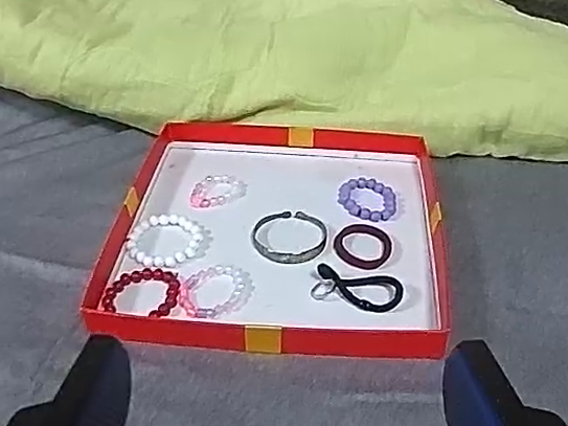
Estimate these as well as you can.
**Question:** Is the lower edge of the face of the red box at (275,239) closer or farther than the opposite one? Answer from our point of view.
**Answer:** closer

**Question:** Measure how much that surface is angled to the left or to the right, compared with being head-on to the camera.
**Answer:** 1 degree left

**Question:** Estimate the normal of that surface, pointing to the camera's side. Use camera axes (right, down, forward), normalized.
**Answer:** x=-0.01, y=-0.79, z=-0.61

